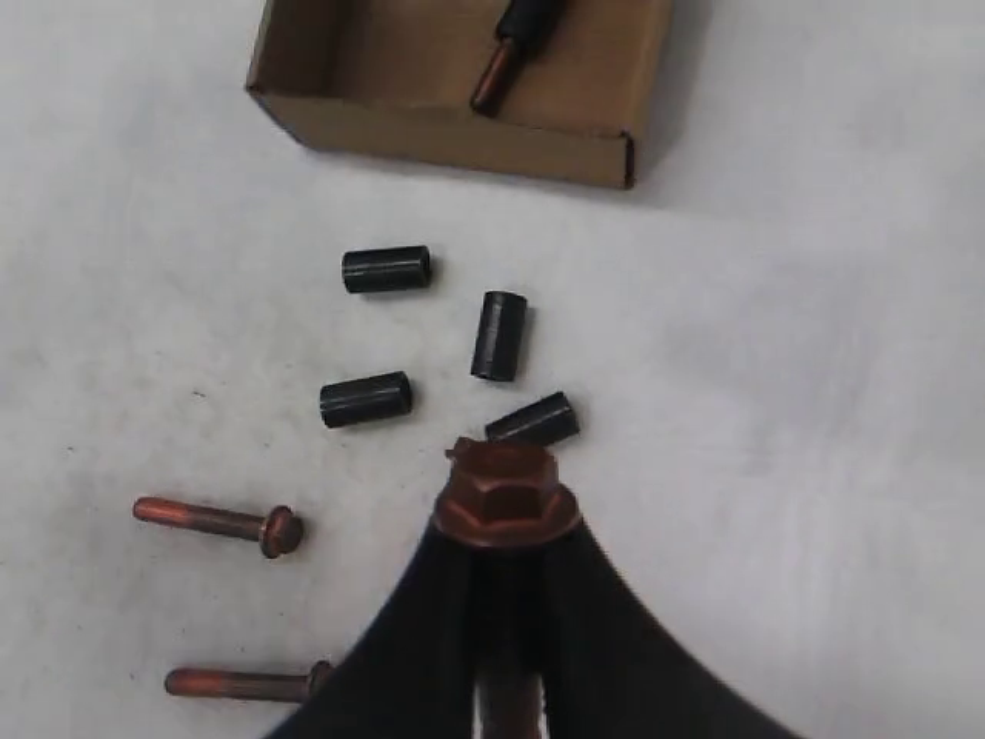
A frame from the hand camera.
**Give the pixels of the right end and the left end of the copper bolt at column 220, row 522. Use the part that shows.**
column 302, row 537 and column 133, row 507

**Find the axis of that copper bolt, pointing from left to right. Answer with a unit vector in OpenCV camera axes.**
[0.96, 0.11, -0.25]

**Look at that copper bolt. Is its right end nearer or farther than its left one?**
nearer

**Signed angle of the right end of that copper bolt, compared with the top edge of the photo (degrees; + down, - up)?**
10

